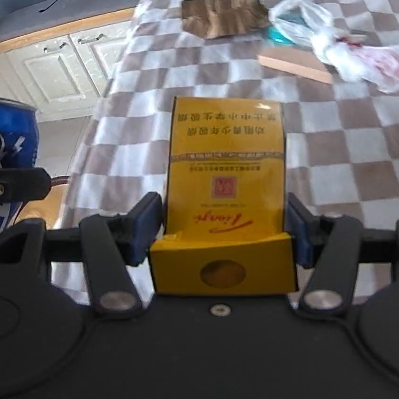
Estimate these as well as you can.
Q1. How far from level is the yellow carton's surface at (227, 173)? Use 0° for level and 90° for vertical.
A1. 13 degrees.

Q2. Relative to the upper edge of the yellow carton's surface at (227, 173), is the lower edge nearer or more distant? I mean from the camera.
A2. Nearer.

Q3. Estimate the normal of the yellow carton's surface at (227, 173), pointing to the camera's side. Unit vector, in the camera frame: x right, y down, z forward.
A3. [-0.14, -0.29, -0.95]

